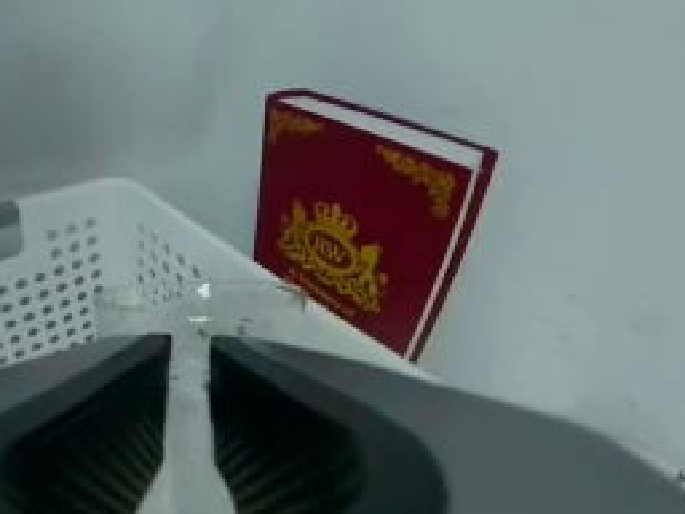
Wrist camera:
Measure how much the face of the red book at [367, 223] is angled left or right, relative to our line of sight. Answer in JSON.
{"direction": "left", "degrees": 35}
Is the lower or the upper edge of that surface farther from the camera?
The lower edge
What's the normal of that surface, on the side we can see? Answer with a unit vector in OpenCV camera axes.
x=-0.59, y=0.38, z=-0.71
